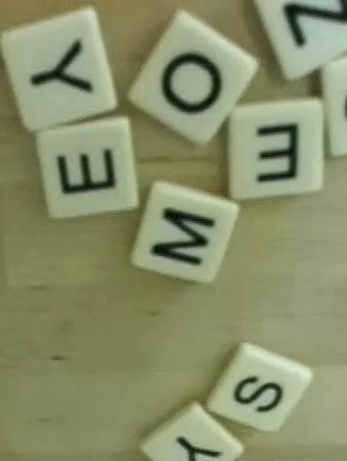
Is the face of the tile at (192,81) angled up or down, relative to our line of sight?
down

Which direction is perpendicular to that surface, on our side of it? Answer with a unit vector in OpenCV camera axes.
x=0.07, y=0.35, z=-0.93

